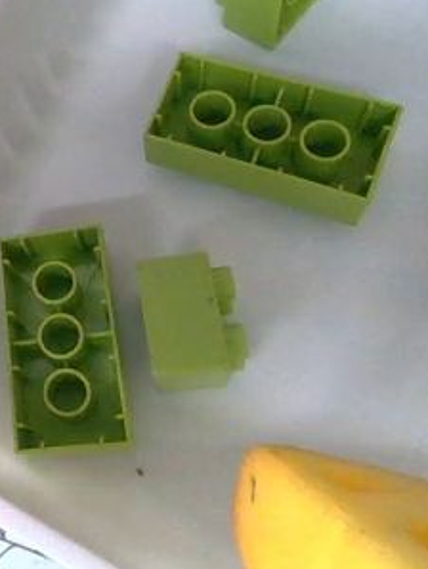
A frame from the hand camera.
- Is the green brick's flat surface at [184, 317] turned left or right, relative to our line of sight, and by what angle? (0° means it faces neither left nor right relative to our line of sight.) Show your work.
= Normal (right, down, forward): (0.08, -0.33, -0.94)
Result: 3 deg right
